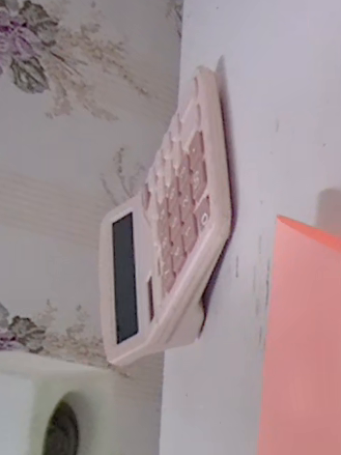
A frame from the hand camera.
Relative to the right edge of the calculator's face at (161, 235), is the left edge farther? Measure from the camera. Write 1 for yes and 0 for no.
1
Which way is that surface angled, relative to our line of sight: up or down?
up
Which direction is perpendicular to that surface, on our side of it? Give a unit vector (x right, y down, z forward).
[-0.92, -0.25, -0.29]
